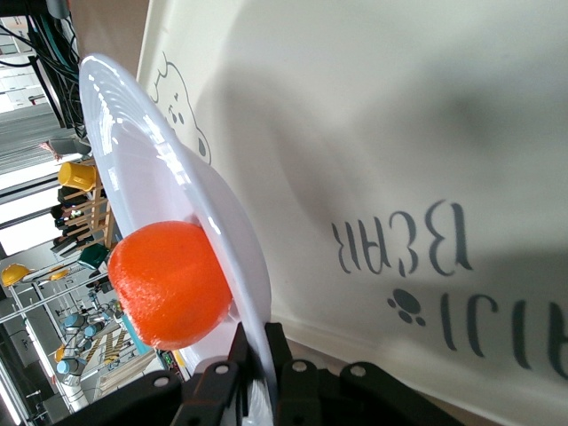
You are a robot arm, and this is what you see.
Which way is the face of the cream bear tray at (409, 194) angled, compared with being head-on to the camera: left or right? left
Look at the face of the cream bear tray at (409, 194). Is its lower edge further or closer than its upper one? further
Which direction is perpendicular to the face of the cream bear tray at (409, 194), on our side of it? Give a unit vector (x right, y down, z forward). (-0.79, 0.38, -0.47)
